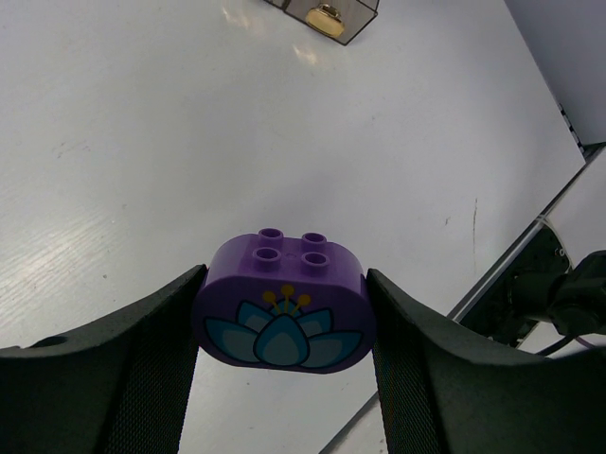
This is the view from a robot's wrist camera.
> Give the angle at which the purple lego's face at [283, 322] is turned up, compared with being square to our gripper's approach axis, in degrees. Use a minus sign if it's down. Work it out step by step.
Normal (right, down, forward): (-0.03, 0.45, -0.89)
Fingers: (0.01, -0.77, 0.64)
Result: 23
